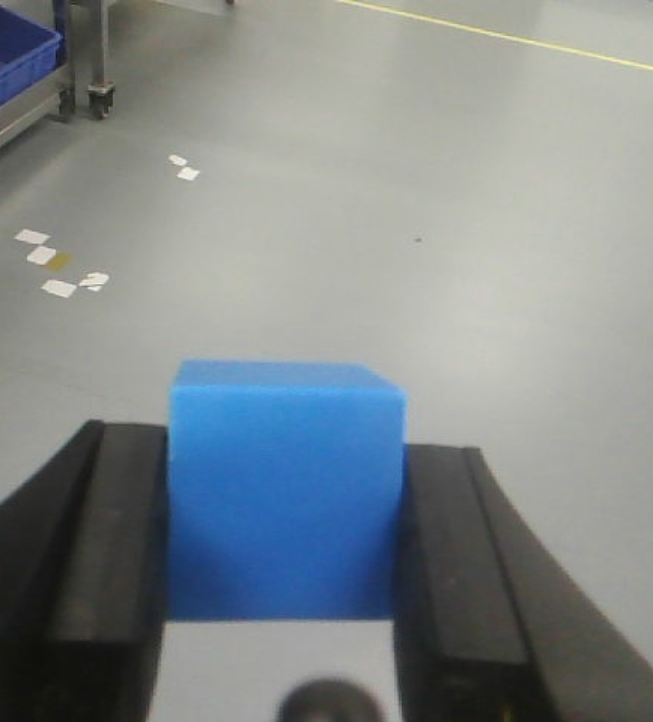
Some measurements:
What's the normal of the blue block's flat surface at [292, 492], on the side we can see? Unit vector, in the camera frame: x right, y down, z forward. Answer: x=0.15, y=0.34, z=-0.93
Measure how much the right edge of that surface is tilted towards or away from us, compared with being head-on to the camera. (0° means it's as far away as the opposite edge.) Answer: Away from us by 7 degrees.
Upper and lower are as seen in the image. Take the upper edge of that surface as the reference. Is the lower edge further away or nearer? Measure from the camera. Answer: Further away.
